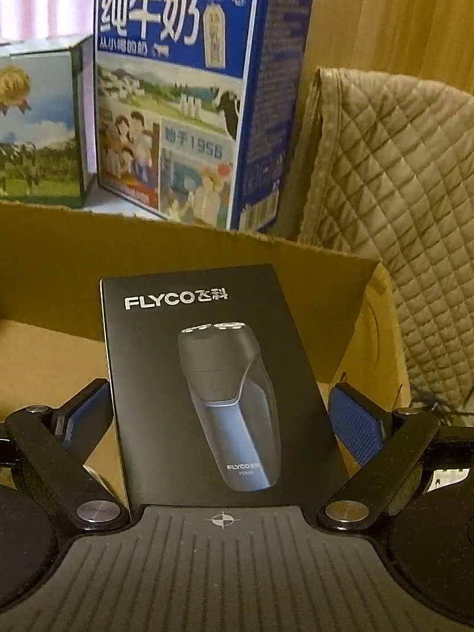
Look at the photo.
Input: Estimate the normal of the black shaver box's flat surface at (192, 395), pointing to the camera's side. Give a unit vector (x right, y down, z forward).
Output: (0.07, -0.56, -0.82)
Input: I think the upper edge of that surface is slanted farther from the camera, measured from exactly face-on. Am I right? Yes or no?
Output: Yes
